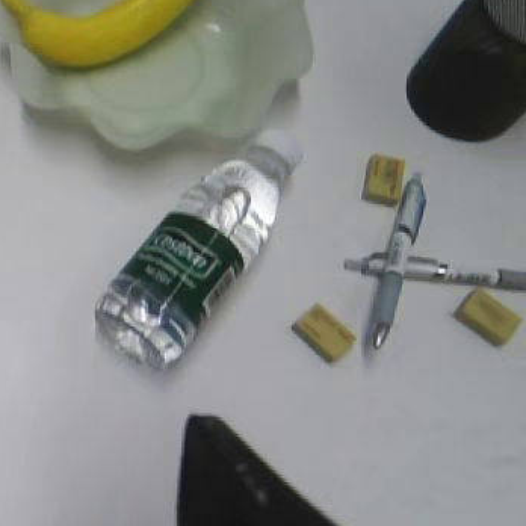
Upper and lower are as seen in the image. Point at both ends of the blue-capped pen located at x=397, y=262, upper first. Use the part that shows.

x=419, y=174 and x=375, y=348

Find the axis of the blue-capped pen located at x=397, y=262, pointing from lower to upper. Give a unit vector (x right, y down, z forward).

x=0.27, y=-0.75, z=0.60

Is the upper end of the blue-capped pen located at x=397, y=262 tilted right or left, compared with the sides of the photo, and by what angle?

14° right.

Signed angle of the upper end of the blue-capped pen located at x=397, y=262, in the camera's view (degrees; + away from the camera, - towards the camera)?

40

